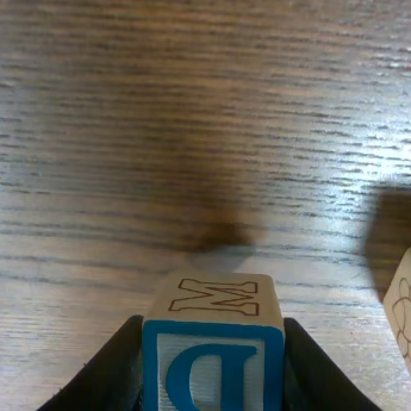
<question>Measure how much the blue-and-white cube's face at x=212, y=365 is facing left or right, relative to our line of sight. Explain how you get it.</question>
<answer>Normal (right, down, forward): (-0.05, 0.19, -0.98)
Result: left by 2°</answer>
